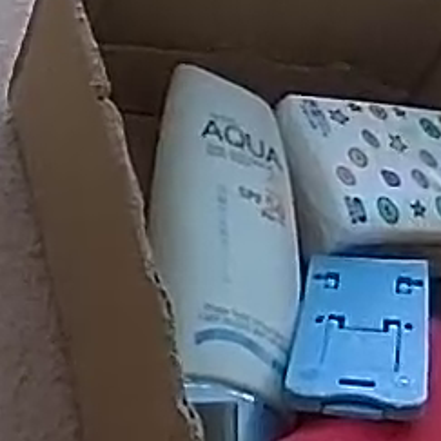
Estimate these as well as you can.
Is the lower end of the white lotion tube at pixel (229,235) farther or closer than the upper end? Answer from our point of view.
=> Closer
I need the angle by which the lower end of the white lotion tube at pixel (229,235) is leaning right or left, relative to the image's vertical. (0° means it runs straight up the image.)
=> Right by 5 degrees
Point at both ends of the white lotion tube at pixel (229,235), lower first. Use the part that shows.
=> (237,408) and (209,62)
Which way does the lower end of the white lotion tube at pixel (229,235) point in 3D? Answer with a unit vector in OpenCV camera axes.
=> [0.06, 0.75, -0.66]
